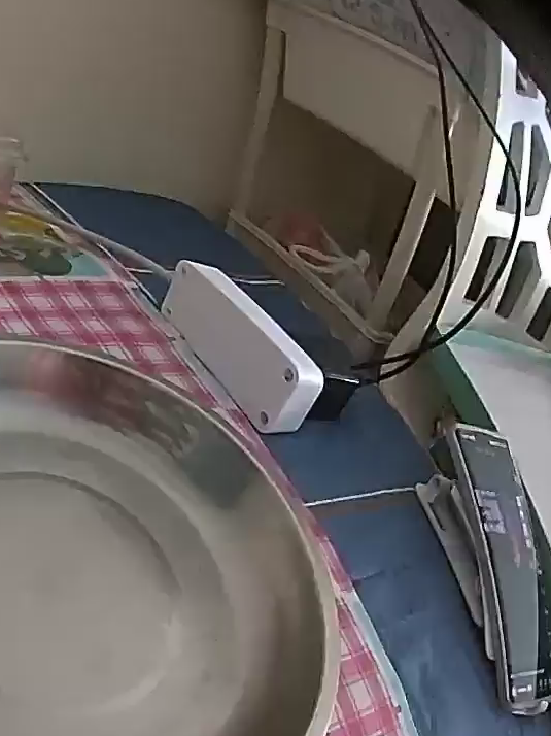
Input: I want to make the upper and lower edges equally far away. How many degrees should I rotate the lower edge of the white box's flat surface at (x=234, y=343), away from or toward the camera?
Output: Turn it 5 degrees away from the camera
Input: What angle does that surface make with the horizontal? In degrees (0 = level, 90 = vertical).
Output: 82 degrees
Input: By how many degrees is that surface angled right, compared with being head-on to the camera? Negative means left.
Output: -39
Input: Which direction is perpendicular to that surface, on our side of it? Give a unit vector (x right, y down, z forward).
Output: [-0.58, -0.07, -0.81]
